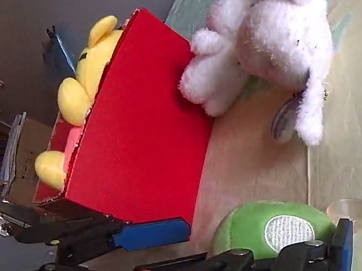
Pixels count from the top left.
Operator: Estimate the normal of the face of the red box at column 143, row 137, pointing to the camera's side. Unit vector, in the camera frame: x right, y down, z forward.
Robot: [0.53, -0.17, -0.83]
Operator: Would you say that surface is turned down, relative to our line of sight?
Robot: No.
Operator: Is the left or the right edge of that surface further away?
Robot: Right.
